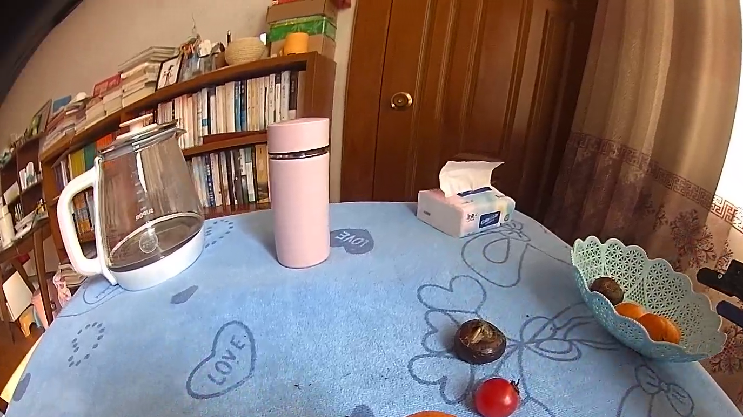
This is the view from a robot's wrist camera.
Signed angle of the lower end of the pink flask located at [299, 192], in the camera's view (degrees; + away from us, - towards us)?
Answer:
18
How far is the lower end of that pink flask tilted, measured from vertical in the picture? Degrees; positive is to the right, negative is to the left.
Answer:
2
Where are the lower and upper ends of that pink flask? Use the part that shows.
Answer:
[305, 268] and [298, 118]
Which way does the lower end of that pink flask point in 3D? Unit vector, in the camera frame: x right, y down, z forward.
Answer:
(-0.03, 0.94, 0.34)
